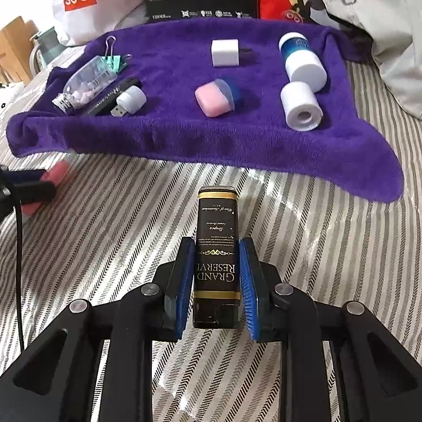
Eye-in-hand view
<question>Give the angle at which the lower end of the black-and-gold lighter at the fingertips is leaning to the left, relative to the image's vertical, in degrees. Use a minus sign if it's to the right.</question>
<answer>2</answer>
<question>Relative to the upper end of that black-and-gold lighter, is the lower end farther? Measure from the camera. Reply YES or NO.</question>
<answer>NO</answer>
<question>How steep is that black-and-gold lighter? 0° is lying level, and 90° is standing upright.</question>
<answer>1°</answer>
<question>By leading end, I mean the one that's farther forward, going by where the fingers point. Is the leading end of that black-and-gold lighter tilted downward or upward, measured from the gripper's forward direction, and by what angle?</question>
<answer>upward by 43°</answer>
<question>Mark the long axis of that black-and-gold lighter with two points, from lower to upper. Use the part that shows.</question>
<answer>(x=214, y=329) and (x=218, y=186)</answer>
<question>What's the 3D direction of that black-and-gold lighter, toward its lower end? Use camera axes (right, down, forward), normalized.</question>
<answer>[-0.04, 0.90, -0.44]</answer>
